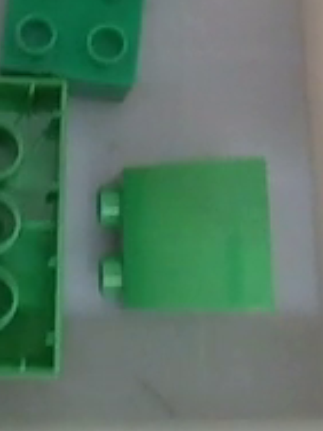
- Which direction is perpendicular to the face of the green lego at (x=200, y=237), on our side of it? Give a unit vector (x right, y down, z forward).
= (-0.21, -0.03, -0.98)
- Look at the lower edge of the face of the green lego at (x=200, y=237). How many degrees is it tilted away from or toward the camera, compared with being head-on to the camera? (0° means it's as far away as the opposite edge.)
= 0 deg
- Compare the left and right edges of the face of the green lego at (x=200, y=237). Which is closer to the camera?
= the right edge
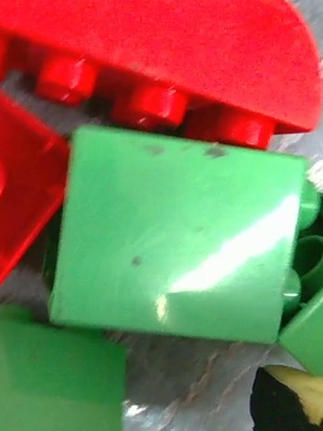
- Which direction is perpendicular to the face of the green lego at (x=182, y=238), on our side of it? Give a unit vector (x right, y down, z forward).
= (0.24, 0.07, -0.97)
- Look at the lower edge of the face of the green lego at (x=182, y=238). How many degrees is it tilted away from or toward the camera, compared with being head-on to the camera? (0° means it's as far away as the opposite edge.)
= 7 deg away from the camera
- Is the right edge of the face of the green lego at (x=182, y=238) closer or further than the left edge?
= further
